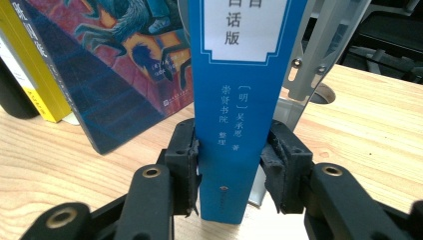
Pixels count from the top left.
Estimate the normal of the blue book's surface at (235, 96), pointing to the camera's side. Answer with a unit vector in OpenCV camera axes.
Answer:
(-0.08, 0.63, -0.77)
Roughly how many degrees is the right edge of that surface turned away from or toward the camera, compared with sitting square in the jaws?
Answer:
5° toward
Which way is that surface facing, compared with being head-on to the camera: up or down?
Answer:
down
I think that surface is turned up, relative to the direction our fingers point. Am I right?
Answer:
no
